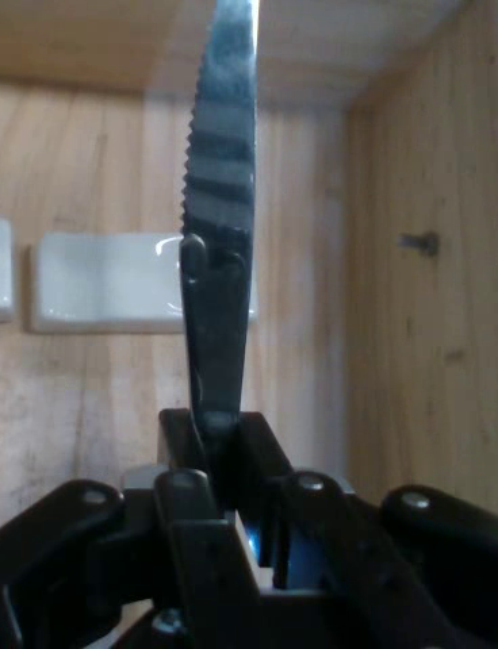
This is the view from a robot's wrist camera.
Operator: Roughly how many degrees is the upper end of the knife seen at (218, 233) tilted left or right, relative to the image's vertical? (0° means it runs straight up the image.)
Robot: Right by 2°.
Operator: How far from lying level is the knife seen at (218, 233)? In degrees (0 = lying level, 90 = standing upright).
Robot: 23°.
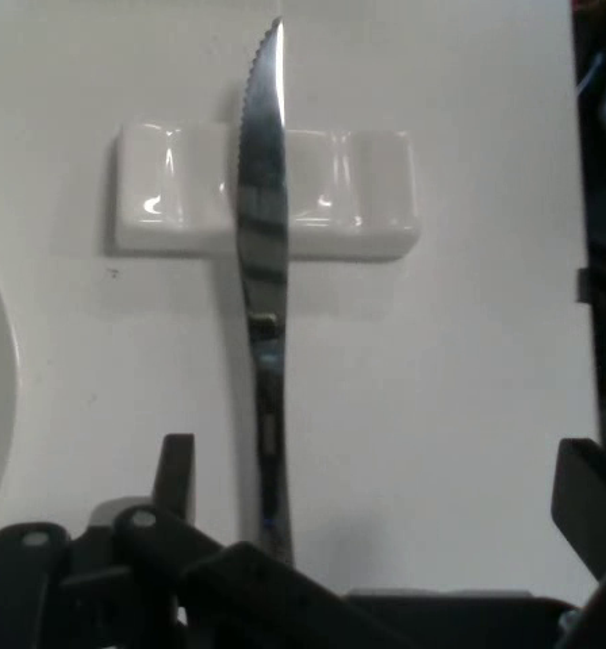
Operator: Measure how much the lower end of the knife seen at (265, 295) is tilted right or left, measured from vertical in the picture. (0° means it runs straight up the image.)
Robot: Right by 2°.
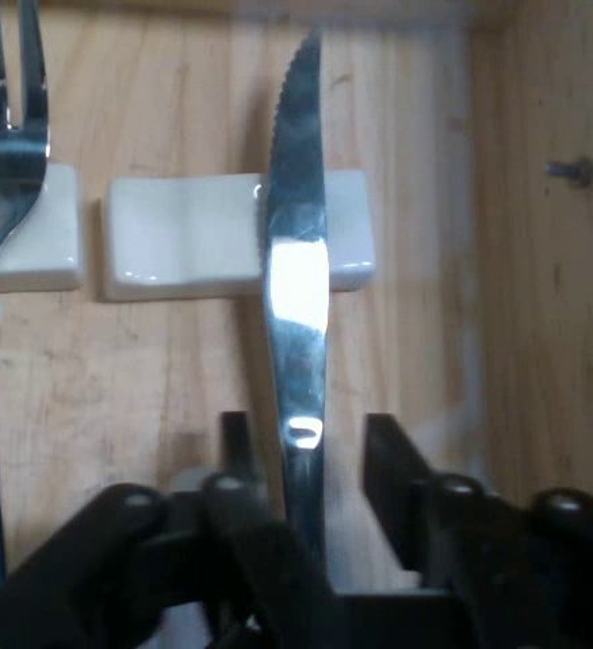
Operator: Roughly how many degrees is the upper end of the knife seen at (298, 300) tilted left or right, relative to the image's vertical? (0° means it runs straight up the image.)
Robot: Left by 1°.
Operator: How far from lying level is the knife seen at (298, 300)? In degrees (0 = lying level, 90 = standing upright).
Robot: 4°.
